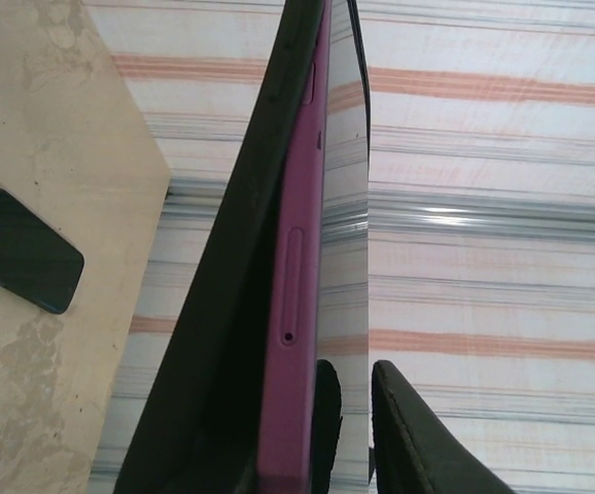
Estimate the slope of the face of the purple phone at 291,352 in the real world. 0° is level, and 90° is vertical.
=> 85 degrees
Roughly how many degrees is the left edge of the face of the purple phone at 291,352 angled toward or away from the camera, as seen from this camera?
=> 2 degrees toward
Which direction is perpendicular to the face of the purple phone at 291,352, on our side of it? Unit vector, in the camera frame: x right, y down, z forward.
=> (0.04, -0.35, -0.94)
